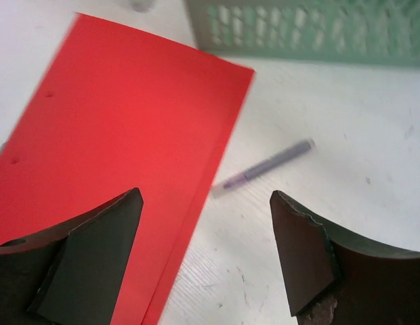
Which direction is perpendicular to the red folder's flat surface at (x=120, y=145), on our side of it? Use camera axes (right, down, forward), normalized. (-0.08, -0.21, -0.98)
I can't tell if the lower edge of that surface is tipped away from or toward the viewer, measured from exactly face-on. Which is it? Toward.
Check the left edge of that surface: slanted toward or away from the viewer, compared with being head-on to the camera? Away.
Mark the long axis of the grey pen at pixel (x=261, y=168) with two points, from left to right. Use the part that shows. (x=212, y=193) and (x=313, y=141)
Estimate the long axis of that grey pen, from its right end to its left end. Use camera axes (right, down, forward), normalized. (-0.89, 0.46, 0.03)
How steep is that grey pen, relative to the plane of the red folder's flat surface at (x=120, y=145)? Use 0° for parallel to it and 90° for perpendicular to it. 3°.
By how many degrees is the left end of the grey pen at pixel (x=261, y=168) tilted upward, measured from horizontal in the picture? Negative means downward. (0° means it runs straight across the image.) -27
